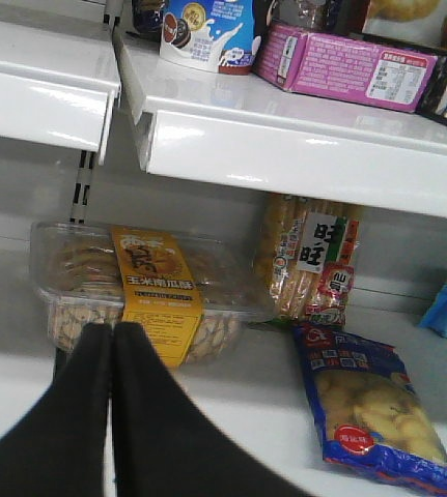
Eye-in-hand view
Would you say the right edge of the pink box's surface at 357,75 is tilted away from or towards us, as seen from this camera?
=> away
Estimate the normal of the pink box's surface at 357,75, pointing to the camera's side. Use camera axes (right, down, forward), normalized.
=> [0.24, 0.45, -0.86]
